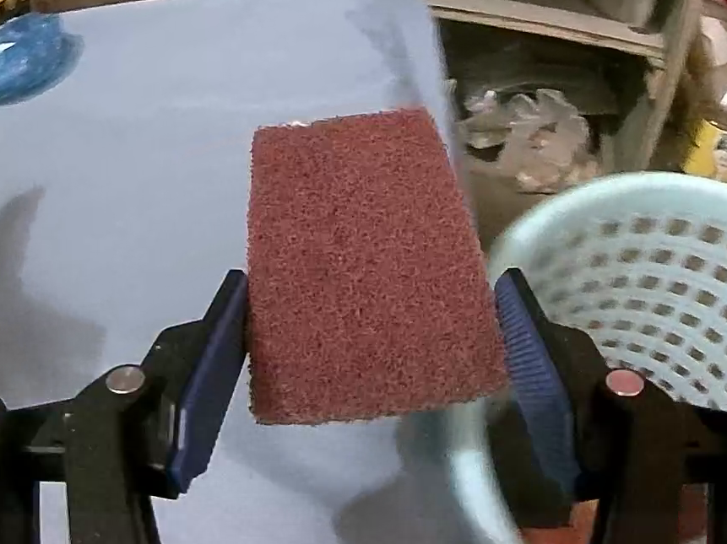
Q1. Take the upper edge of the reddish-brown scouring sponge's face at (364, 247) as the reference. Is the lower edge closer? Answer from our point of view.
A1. yes

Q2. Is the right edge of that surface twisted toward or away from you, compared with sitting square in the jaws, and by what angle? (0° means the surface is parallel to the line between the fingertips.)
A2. 2 deg toward

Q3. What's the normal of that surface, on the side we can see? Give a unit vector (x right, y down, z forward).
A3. x=-0.05, y=-0.57, z=-0.82

